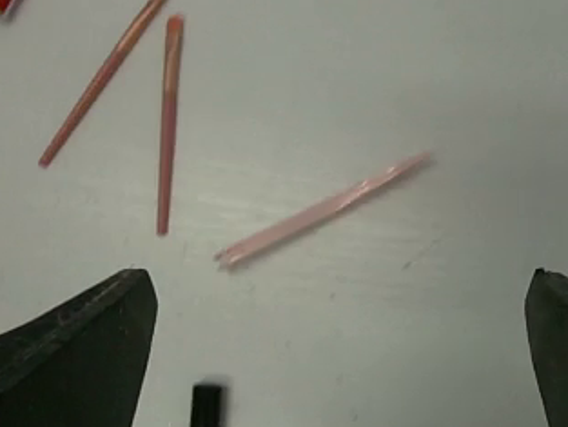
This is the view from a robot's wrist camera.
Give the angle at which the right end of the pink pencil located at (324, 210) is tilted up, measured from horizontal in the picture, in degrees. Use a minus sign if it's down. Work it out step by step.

Ends: right (430, 156); left (218, 265)
Result: 27

